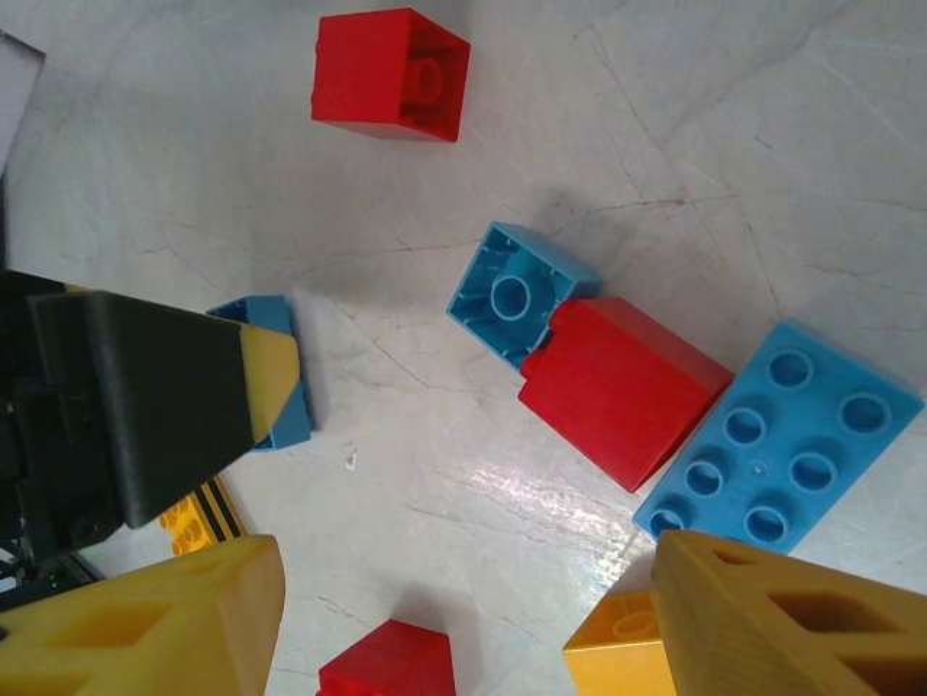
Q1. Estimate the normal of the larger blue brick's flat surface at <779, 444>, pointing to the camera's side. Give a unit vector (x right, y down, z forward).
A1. [-0.56, 0.09, -0.82]

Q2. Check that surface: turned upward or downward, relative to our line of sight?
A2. down

